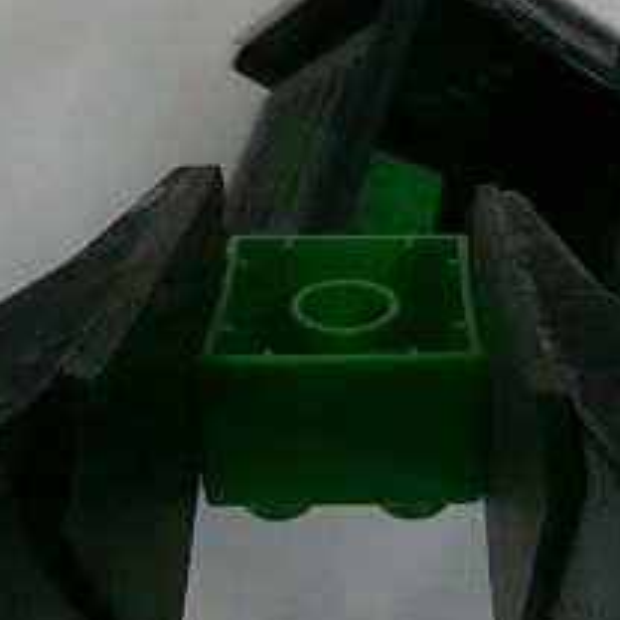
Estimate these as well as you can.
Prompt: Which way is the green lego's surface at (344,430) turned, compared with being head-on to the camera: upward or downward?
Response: down

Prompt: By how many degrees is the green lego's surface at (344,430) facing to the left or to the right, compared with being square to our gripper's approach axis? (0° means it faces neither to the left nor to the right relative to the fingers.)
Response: 1° left

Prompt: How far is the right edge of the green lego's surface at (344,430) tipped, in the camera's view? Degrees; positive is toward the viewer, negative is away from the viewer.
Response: 4

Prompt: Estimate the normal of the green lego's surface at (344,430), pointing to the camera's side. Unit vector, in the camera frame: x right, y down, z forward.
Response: (-0.09, 0.48, -0.87)

